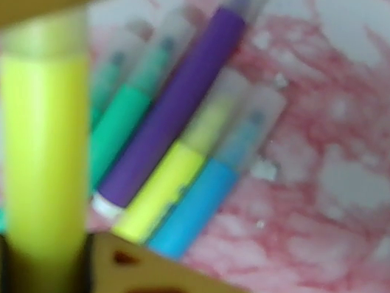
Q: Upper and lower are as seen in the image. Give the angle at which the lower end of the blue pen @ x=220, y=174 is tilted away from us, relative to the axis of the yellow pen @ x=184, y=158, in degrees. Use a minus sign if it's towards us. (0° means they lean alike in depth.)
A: 0
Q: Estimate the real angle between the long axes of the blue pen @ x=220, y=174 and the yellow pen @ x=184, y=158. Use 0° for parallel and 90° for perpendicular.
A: 1 degree
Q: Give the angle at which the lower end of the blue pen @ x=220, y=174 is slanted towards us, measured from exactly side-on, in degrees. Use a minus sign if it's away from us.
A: 1
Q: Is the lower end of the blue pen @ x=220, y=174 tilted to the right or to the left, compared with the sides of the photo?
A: Left
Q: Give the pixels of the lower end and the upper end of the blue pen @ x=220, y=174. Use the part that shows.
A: x=161, y=256 and x=273, y=88
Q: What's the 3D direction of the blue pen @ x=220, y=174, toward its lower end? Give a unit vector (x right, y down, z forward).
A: [-0.55, 0.83, -0.04]
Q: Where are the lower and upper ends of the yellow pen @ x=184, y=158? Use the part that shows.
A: x=126, y=241 and x=238, y=72
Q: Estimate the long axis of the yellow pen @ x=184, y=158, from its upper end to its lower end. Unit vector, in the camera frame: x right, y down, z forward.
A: [-0.54, 0.84, -0.03]
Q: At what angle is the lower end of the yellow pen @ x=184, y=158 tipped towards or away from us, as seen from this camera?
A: 0 degrees
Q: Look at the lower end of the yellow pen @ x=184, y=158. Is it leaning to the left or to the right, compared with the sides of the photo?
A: Left
